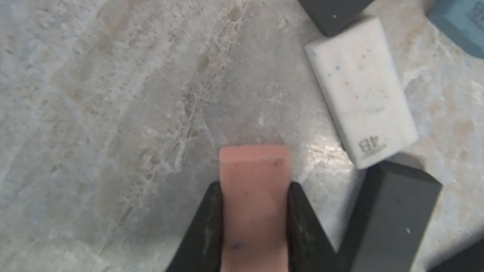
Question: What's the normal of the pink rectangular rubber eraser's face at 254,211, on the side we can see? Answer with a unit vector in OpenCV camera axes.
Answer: [-0.02, 0.32, -0.95]

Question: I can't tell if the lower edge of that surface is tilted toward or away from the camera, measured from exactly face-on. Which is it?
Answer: away from the camera

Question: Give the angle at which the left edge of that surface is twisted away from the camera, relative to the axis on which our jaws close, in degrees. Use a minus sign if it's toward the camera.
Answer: -2

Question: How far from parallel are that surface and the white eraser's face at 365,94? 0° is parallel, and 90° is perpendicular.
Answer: 8 deg

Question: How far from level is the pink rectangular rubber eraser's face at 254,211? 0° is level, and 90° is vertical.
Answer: 8 deg

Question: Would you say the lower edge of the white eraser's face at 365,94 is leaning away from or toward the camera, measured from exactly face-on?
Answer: away from the camera

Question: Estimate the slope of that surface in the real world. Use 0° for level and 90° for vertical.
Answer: 0 deg

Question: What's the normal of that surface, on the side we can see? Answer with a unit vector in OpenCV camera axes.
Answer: [0.01, 0.45, -0.89]

